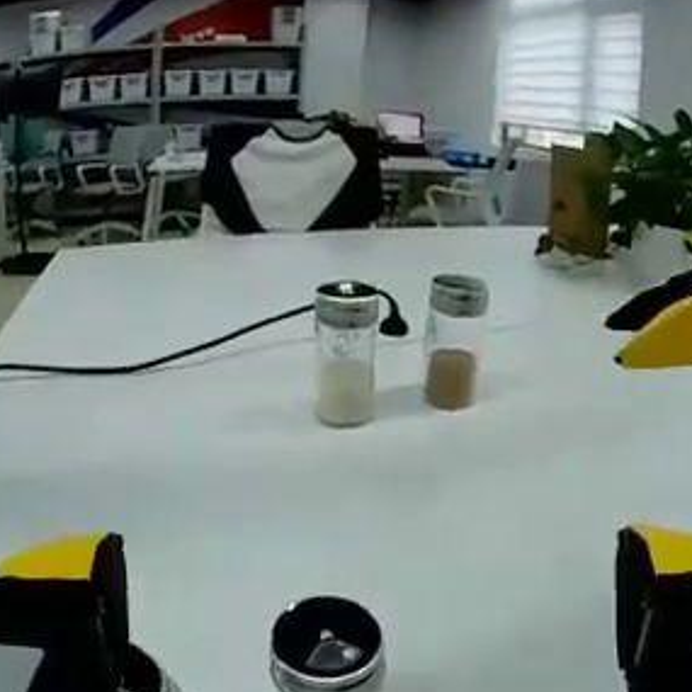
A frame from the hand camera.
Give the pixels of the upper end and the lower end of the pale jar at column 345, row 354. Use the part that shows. column 346, row 282 and column 344, row 426
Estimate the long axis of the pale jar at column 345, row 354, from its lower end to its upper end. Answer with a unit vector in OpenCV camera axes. (0.02, -0.91, -0.41)
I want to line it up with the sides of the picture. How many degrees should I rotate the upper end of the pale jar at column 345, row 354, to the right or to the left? Turn it 1° to the left.
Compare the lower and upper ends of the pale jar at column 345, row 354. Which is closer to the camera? The upper end.
